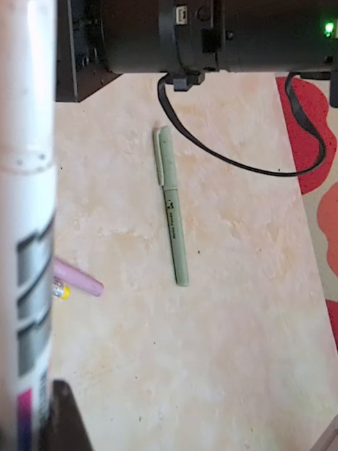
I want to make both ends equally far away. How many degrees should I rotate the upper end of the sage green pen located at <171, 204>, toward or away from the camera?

turn it 4 degrees toward the camera

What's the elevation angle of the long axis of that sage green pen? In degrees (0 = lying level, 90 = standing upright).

0 degrees

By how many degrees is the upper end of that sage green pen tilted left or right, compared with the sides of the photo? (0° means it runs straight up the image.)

8 degrees left

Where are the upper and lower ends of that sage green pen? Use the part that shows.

<160, 126> and <183, 285>

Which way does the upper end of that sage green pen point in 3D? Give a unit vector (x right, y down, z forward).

x=-0.12, y=-0.99, z=0.03

